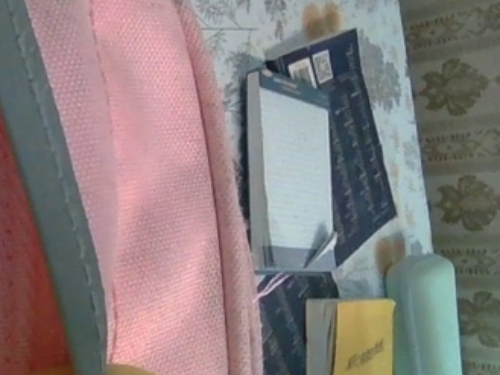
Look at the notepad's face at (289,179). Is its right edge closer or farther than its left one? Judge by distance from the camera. Farther
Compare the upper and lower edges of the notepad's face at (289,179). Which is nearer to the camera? The lower edge
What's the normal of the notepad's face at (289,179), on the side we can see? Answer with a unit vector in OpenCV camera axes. (0.80, -0.11, -0.59)
